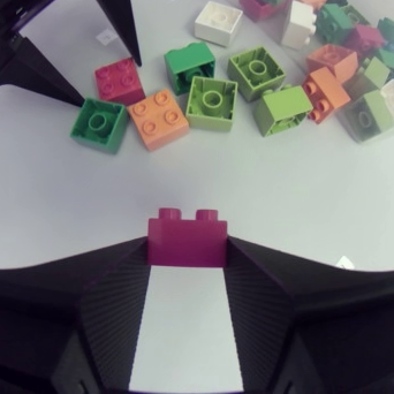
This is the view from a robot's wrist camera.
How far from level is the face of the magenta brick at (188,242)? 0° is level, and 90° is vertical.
9°
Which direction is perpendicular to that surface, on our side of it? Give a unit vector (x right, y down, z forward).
[0.02, 0.02, -1.00]
